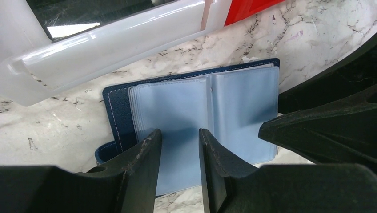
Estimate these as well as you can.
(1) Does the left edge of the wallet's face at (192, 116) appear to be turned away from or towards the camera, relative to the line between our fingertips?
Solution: Towards
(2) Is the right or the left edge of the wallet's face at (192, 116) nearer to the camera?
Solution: Left
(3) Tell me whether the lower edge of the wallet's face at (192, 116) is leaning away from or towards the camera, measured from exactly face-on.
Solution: Away
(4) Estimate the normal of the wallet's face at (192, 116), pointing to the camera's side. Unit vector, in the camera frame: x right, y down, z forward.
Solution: [0.32, 0.21, -0.92]
